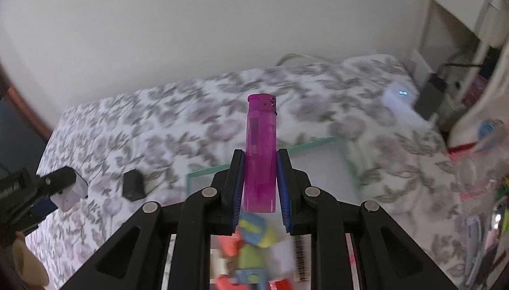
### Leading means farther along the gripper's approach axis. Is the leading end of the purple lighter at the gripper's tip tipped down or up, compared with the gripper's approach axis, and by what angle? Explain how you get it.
Ends: upper (262, 93); lower (260, 212)
Axis, lower to upper (right, down, forward): (0.03, -0.98, 0.22)
Fingers: (0.01, -0.45, 0.89)
Result: 51 degrees up

